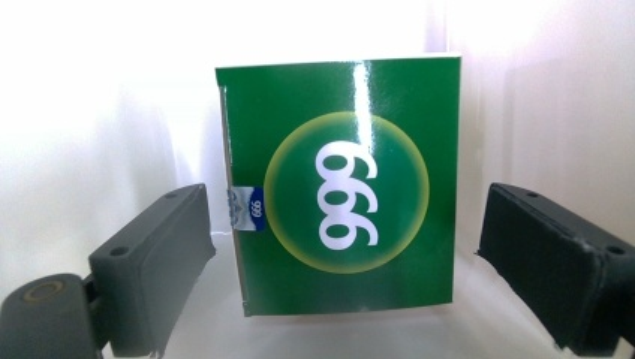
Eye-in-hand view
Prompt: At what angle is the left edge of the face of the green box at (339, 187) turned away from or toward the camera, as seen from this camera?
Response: toward by 5°

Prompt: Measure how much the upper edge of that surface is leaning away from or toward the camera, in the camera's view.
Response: toward by 14°

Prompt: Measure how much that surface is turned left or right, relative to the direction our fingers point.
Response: right by 1°

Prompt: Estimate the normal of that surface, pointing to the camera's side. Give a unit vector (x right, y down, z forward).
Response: [0.02, 0.22, -0.97]

